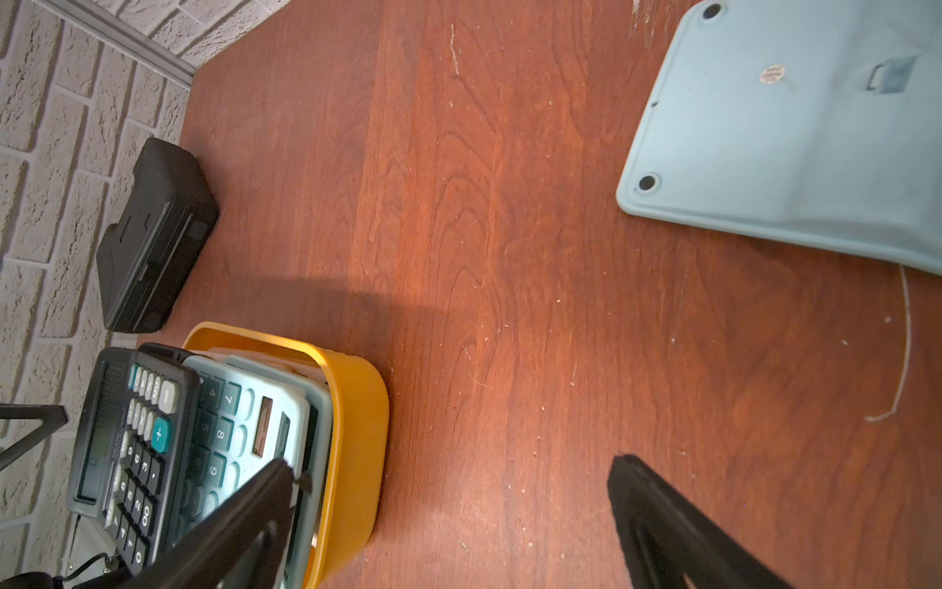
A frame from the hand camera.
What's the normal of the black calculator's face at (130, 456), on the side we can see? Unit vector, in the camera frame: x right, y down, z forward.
(-0.49, -0.14, -0.86)
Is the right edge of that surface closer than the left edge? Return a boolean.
true
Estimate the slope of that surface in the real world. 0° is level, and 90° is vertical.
2°
